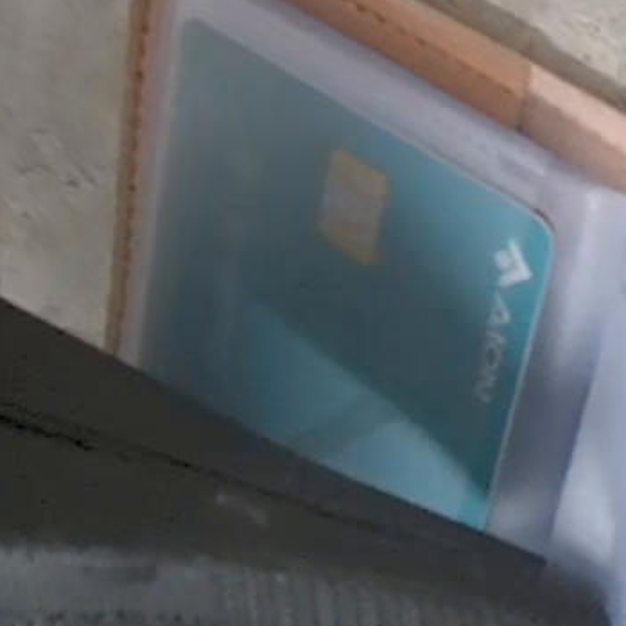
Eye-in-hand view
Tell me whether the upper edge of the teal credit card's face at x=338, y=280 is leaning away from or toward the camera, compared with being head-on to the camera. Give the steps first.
Normal (right, down, forward): [-0.78, 0.23, -0.59]
Result: toward
